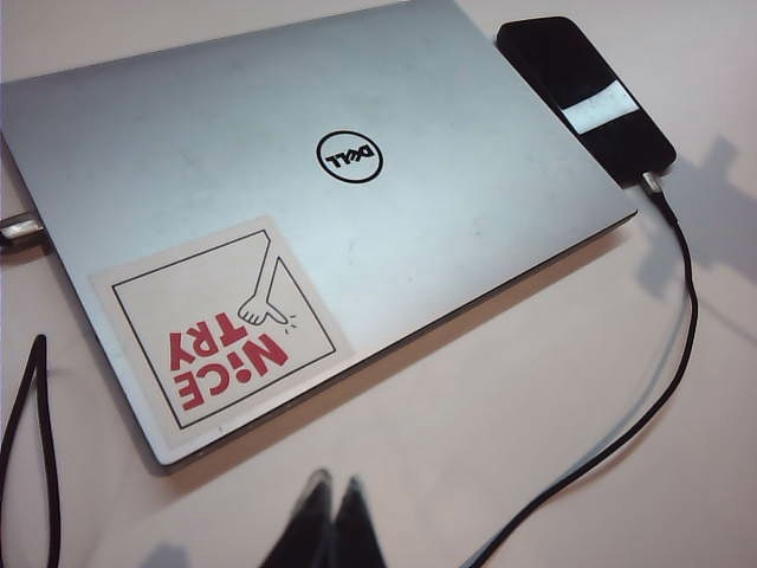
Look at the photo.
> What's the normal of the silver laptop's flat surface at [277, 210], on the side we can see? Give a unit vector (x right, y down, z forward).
[0.22, -0.47, -0.85]
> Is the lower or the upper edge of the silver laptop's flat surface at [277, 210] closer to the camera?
Lower.
